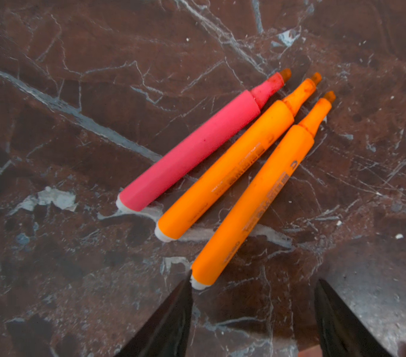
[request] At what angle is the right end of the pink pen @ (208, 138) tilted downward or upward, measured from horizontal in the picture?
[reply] 40° up
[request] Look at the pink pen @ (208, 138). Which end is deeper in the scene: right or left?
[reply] left
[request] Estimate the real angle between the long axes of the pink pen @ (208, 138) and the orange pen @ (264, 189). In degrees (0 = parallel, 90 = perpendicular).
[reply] 16°
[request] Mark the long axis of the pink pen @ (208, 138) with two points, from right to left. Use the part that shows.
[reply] (289, 69) and (121, 211)
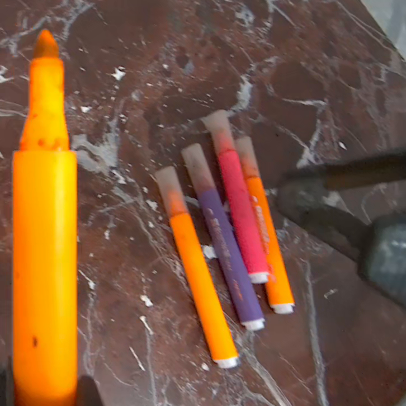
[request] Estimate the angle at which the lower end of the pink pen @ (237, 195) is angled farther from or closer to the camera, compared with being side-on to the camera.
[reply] 18° closer
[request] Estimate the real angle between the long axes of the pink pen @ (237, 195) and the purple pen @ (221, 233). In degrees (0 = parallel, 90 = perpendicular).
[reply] 10°
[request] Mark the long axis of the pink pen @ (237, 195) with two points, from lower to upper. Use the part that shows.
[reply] (260, 283) and (216, 110)
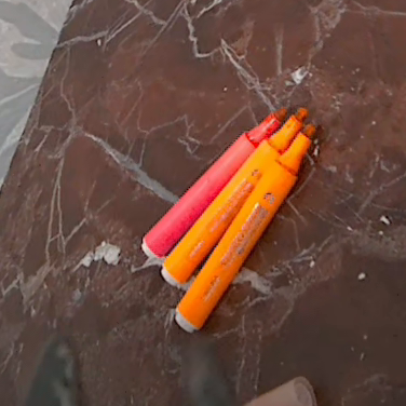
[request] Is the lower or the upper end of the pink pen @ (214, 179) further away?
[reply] lower
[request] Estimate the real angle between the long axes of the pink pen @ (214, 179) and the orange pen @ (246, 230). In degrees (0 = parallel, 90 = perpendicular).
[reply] 16°
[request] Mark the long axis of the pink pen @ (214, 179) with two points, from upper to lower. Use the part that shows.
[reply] (280, 107) and (147, 254)
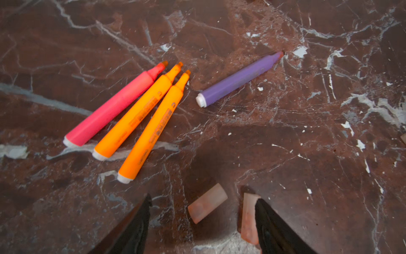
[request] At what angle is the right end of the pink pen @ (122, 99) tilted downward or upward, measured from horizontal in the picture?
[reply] 40° up
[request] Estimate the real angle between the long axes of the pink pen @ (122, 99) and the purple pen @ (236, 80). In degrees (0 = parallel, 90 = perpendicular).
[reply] 15°
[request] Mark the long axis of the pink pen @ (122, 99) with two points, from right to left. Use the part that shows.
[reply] (167, 62) and (66, 146)
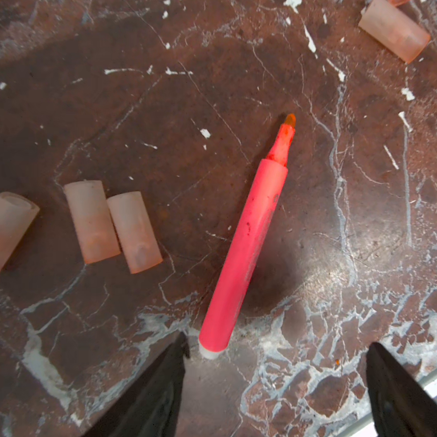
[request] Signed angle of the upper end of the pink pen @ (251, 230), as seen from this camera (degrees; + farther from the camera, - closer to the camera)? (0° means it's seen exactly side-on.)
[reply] -5
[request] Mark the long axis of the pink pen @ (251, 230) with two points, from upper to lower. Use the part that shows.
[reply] (292, 114) and (205, 357)
